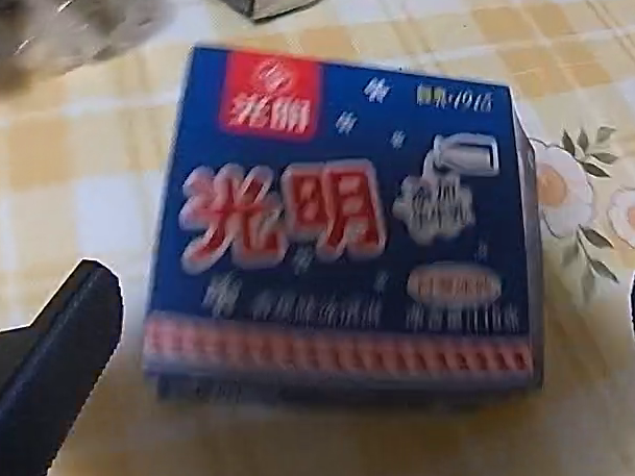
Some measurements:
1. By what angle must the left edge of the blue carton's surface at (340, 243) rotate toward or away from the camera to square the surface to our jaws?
turn it 11° away from the camera
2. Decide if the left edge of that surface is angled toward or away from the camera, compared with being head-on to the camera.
toward
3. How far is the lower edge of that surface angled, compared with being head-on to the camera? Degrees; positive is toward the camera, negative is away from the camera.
19
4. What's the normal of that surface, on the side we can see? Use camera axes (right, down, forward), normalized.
[0.14, -0.33, -0.93]
